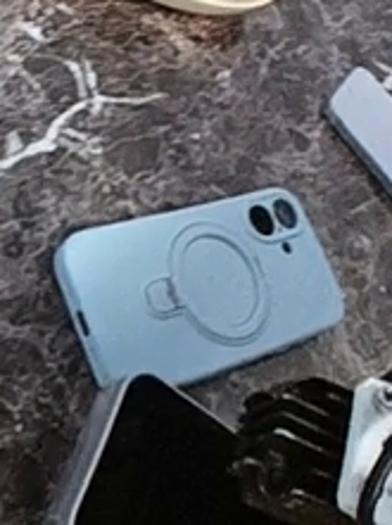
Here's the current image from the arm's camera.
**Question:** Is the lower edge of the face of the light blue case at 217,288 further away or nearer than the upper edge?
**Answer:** nearer

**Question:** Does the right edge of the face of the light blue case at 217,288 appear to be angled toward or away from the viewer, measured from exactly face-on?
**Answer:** away

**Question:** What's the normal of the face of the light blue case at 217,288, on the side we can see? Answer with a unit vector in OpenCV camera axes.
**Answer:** (0.55, -0.42, -0.72)

